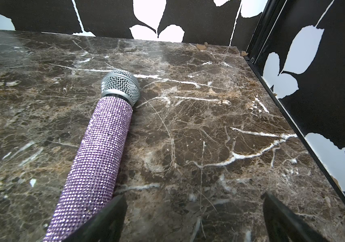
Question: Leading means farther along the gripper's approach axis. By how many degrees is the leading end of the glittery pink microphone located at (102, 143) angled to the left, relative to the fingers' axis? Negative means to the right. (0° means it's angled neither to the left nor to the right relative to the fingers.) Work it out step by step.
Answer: Ends: upper (127, 71); lower (69, 240)
Axis, lower to upper (right, down, forward): [0.04, -0.81, 0.59]
Fingers: [0.14, -0.43, 0.89]
Result: 3

